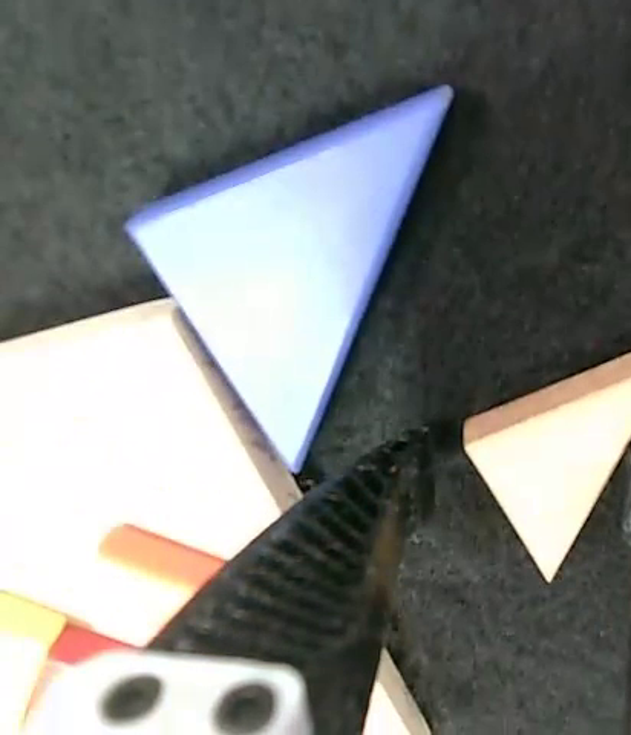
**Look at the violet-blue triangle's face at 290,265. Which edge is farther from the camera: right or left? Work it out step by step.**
Normal (right, down, forward): [-0.23, 0.52, -0.82]
Result: left

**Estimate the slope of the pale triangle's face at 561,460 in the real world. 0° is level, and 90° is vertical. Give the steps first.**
Normal (right, down, forward): [-0.21, 0.52, -0.83]
Up: [-0.24, 0.52, -0.82]
Result: 2°

